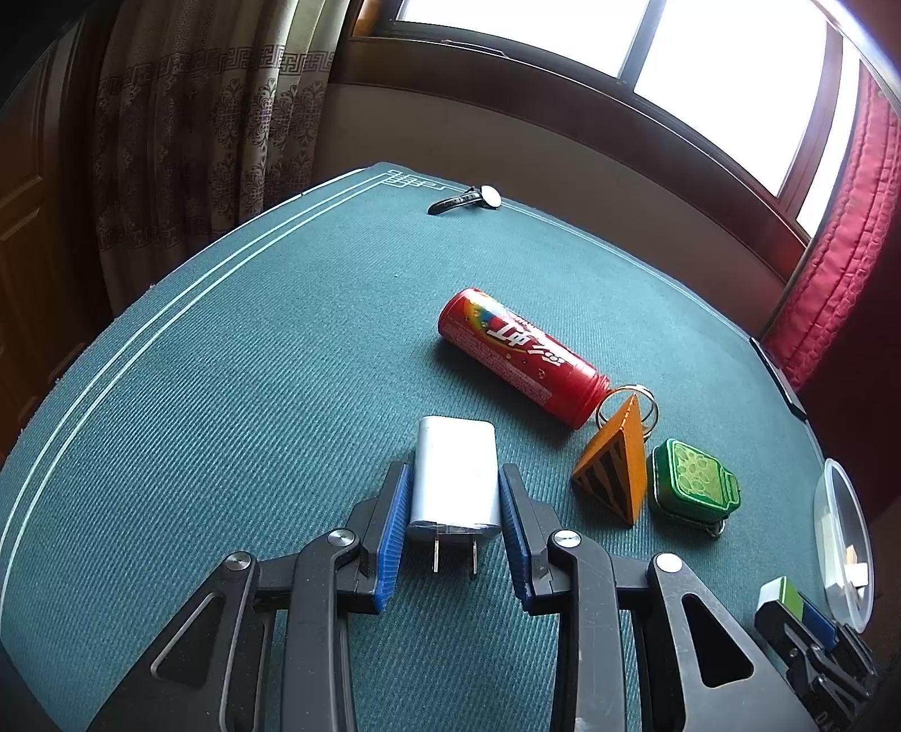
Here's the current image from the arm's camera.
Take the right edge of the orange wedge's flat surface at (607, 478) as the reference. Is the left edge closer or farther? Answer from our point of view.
Farther
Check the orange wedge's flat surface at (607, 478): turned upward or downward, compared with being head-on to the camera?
Downward
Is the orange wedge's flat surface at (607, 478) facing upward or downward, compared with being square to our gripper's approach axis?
Downward
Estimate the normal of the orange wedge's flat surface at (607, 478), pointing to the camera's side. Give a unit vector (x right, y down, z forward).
[-0.60, 0.44, -0.67]
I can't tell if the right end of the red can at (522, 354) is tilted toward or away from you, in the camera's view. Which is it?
Toward me
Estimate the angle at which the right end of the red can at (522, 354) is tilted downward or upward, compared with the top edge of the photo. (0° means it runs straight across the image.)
Downward by 36°
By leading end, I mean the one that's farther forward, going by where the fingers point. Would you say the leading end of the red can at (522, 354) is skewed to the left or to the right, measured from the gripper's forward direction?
To the left
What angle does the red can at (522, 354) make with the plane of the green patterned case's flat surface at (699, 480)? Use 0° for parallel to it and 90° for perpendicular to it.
4°
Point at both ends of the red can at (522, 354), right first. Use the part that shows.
(595, 410) and (448, 301)
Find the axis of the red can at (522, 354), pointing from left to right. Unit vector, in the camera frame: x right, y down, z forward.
[0.76, 0.59, -0.28]
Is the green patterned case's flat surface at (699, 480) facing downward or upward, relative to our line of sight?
Upward
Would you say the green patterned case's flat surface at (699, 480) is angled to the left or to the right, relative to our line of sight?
To the right
